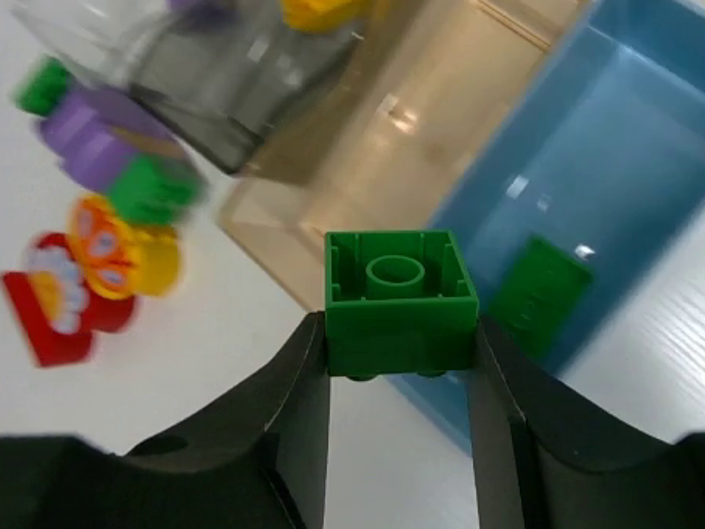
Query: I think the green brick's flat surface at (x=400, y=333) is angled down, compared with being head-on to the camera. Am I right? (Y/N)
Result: Y
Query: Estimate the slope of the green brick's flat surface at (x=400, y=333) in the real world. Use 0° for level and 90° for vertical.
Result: 36 deg
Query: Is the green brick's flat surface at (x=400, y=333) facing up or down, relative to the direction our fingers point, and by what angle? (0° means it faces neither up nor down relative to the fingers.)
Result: 26 deg up
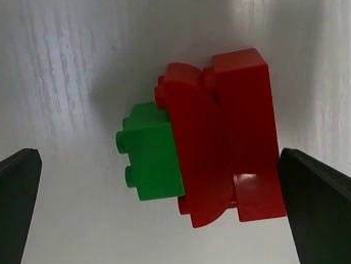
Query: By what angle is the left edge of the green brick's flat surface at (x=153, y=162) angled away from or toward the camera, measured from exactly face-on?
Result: 8 deg away from the camera
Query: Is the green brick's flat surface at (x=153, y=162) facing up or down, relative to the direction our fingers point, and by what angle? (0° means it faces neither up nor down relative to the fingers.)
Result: 32 deg up
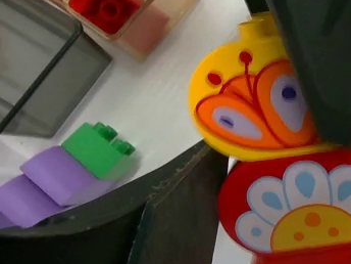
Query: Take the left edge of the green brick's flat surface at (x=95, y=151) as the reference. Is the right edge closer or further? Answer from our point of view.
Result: closer
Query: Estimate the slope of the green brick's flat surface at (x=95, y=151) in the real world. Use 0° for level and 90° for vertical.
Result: 5 deg
